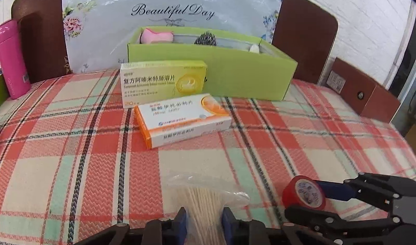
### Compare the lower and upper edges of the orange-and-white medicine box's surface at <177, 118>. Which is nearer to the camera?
the lower edge

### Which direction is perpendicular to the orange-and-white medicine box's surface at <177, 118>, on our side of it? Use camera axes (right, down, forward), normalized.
(0.17, -0.75, -0.64)

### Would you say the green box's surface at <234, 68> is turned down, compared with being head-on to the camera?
yes

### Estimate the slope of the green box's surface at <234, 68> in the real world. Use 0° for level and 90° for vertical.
88 degrees

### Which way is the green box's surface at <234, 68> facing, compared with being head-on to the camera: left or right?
right

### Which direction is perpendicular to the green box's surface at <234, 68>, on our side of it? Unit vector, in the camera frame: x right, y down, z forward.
(0.18, 0.65, -0.73)

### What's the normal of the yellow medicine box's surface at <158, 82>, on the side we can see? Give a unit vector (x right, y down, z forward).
(0.32, 0.63, -0.71)

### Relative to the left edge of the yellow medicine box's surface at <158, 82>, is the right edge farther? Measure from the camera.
yes

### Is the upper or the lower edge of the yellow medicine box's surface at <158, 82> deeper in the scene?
the lower edge

